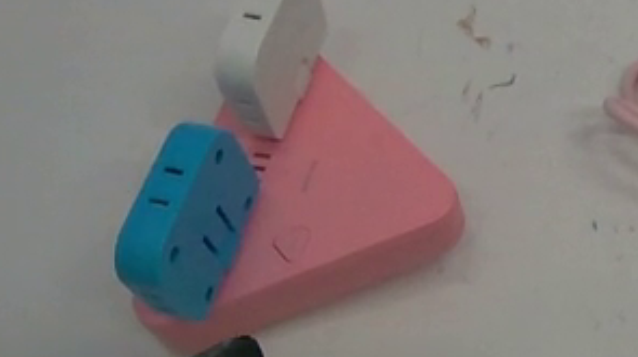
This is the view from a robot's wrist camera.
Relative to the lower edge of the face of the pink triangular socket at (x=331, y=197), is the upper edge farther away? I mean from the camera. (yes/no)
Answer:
yes
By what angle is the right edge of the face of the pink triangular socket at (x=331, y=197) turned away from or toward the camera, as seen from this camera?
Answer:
14° toward the camera
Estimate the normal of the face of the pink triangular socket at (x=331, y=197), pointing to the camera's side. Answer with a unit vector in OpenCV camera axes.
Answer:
[-0.22, -0.50, -0.84]
